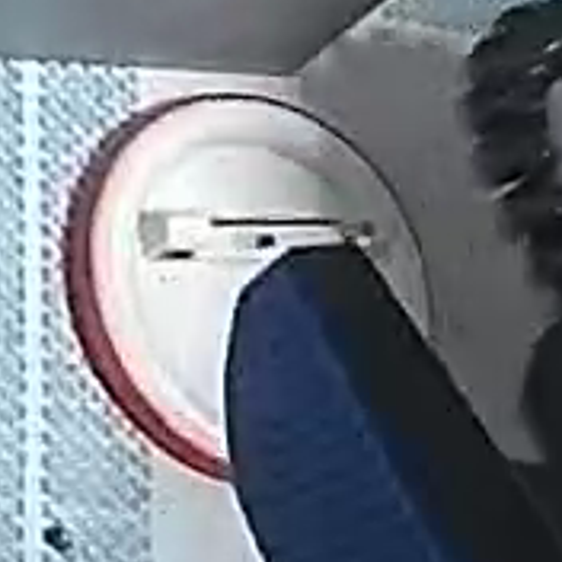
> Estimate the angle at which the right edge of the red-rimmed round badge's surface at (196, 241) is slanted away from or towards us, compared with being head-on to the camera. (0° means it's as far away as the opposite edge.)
Away from us by 31 degrees.
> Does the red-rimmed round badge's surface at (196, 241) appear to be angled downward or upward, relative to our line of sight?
Upward.
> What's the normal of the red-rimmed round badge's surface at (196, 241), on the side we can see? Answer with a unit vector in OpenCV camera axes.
(0.52, -0.35, -0.78)
